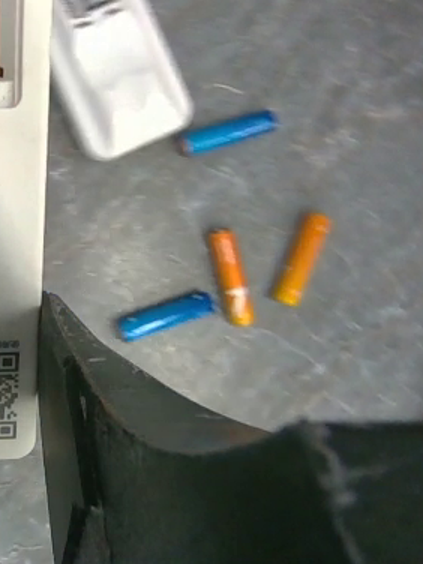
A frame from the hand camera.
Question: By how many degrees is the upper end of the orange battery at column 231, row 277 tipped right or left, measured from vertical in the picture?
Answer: left by 13°

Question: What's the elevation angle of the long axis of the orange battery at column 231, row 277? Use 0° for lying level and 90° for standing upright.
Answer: 1°

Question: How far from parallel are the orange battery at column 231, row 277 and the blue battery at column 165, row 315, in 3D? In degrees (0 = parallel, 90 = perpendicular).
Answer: 85°

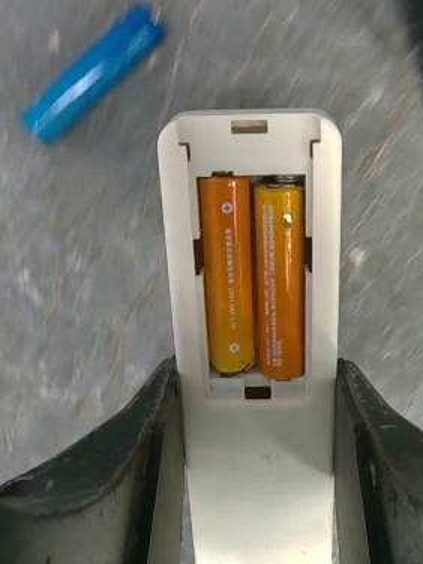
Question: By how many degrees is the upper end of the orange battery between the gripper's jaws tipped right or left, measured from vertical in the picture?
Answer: left by 2°

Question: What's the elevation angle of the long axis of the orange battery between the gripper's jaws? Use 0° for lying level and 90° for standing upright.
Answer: 4°

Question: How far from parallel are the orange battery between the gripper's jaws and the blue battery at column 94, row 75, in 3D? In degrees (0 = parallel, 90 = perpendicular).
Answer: 52°

